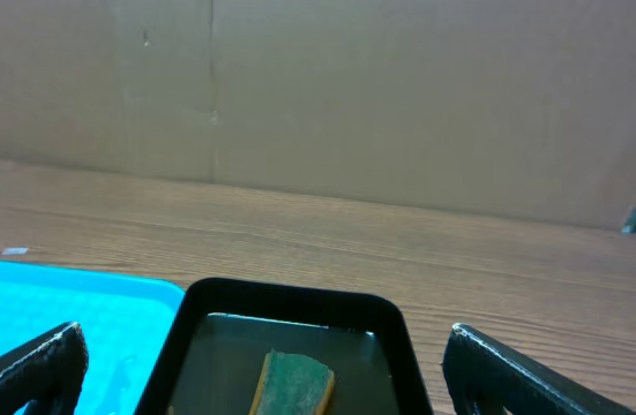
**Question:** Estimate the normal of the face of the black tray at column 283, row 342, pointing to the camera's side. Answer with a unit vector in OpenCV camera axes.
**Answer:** x=0.12, y=-0.89, z=-0.43

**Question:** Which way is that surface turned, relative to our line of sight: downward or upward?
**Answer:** up

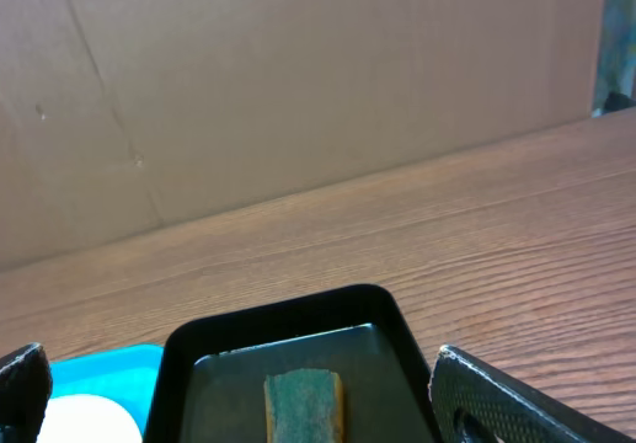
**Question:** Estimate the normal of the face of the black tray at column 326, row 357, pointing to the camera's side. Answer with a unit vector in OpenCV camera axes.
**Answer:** x=-0.18, y=-0.87, z=-0.46

